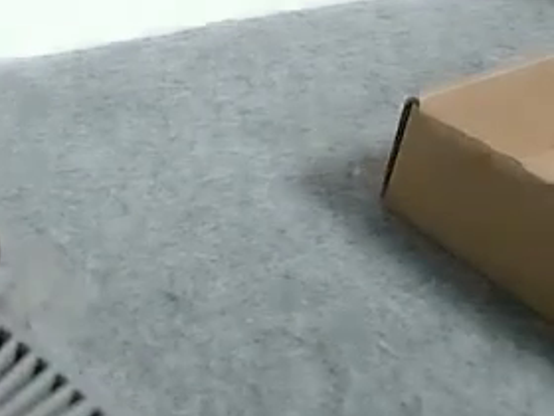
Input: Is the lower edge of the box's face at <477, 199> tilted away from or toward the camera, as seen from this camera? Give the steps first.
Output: Normal (right, down, forward): (-0.76, 0.25, -0.59)
Result: away
